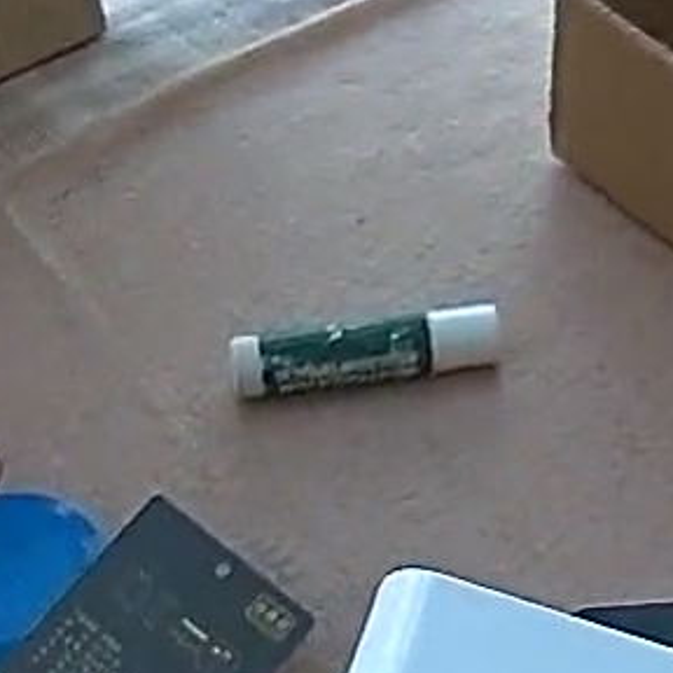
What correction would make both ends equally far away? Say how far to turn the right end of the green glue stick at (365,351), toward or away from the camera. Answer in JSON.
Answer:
{"turn": "toward", "degrees": 3}
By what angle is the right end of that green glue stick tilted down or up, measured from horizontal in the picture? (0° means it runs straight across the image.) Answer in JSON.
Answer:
{"direction": "up", "degrees": 8}
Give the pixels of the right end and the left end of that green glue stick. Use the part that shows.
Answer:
(501,332) and (230,371)
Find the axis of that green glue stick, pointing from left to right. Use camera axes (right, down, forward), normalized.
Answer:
x=0.99, y=-0.14, z=0.03
